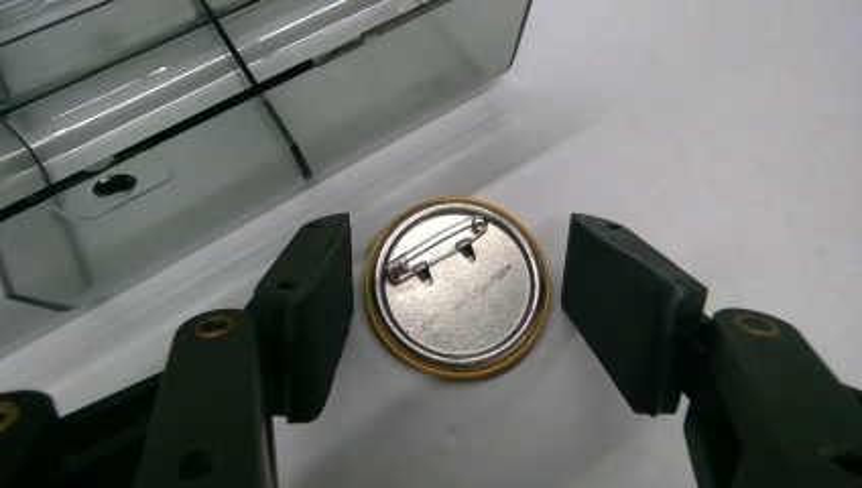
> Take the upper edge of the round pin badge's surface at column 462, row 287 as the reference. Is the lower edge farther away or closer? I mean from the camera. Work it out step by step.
Normal (right, down, forward): [0.04, -0.33, -0.94]
Result: Closer
